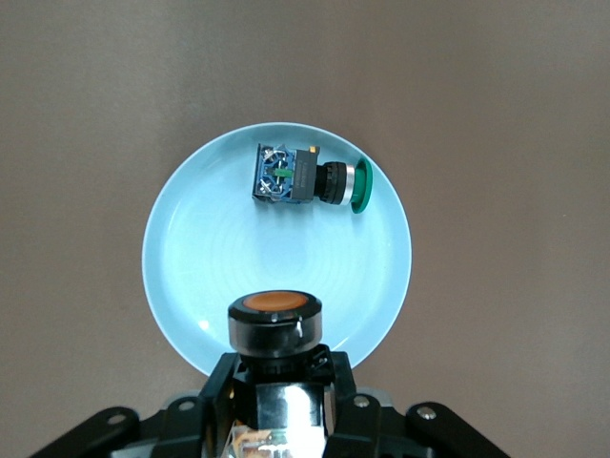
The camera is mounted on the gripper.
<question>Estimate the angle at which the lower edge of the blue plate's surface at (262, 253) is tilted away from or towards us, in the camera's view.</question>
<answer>5 deg away from us</answer>
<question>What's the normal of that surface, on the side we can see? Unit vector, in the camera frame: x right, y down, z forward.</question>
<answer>x=0.20, y=0.02, z=-0.98</answer>
